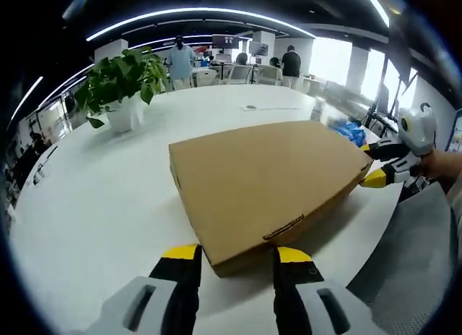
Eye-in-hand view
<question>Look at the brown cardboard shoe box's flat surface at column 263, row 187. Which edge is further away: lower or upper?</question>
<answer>The upper edge</answer>
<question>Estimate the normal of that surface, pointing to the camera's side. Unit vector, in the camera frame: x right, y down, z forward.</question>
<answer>[0.02, -0.75, -0.66]</answer>
